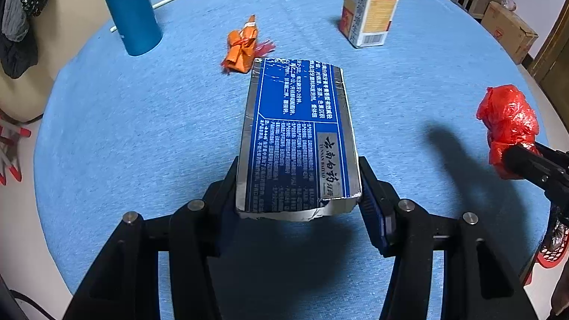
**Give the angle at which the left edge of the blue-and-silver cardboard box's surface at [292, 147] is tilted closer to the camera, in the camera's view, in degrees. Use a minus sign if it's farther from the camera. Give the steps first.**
Normal (right, down, forward): (0.06, -0.39, -0.92)
Result: 6

